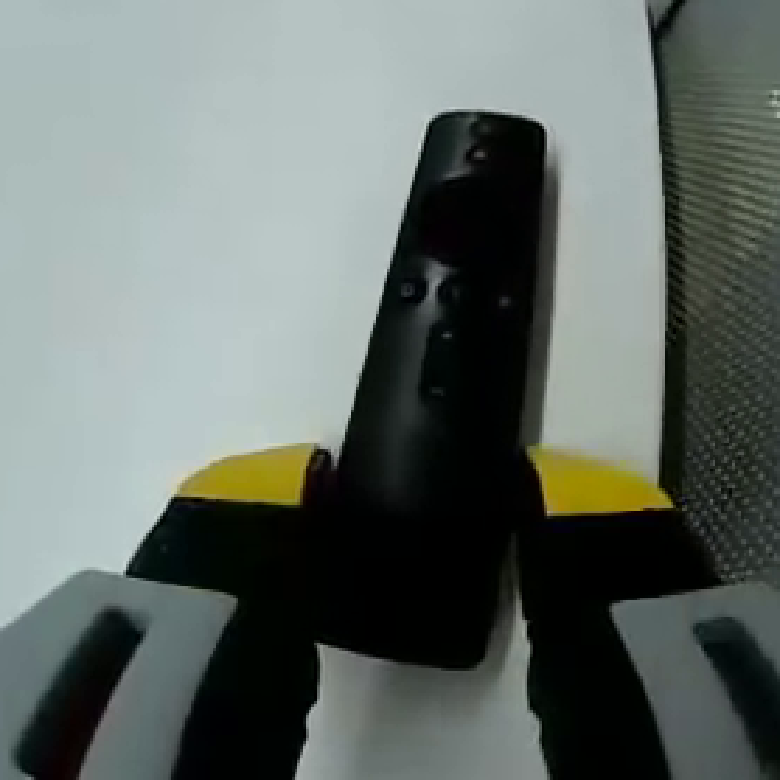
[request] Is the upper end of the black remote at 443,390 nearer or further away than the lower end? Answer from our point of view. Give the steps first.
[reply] Ends: upper 489,113; lower 388,659
Axis, lower to upper (right, down, forward): [0.20, -0.95, 0.22]
Result: further away
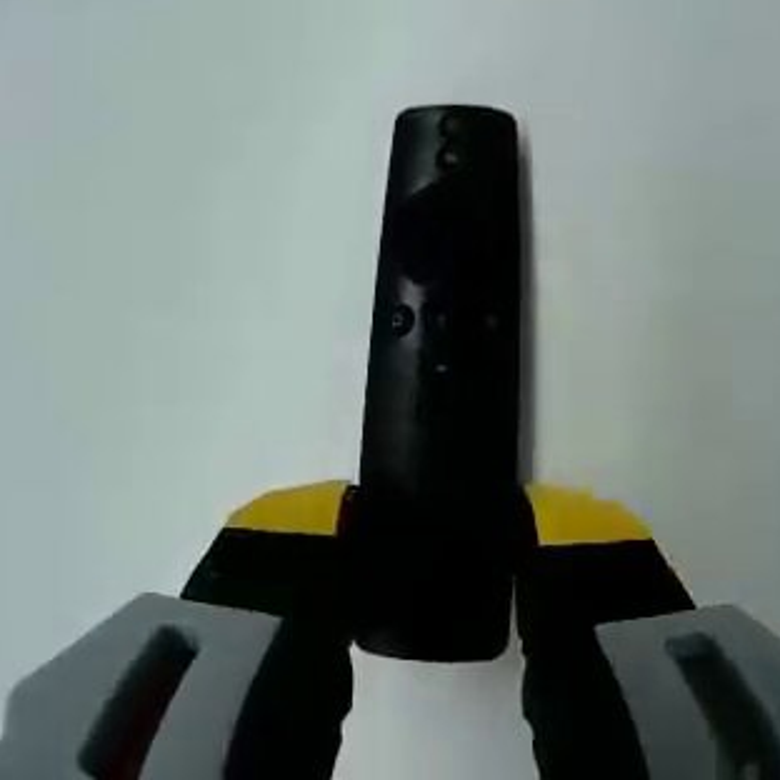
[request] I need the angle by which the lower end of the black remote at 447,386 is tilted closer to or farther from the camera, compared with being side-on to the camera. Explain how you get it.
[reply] Ends: lower 432,660; upper 459,107
Axis, upper to lower (right, down, forward): [-0.08, 0.99, -0.13]
Result: 11 deg closer
